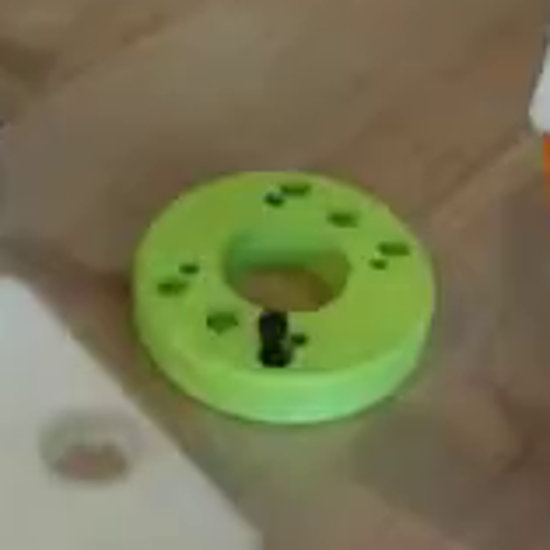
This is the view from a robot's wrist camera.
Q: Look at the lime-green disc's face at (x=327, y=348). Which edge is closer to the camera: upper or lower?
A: Lower
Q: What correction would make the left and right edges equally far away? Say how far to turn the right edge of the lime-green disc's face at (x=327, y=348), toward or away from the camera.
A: Turn it toward the camera by 8 degrees
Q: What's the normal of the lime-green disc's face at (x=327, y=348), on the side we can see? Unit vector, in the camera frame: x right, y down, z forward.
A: x=0.07, y=-0.70, z=-0.71
